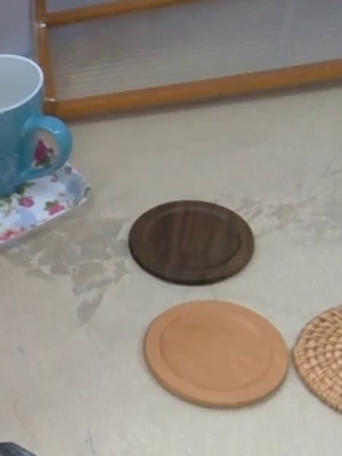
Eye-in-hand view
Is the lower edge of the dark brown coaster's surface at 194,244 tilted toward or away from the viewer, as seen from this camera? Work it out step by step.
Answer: Normal (right, down, forward): [0.11, -0.71, -0.70]
Result: Toward.
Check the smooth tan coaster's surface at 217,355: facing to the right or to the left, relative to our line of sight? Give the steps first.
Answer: Normal (right, down, forward): [0.12, -0.71, -0.70]
Result: Right.
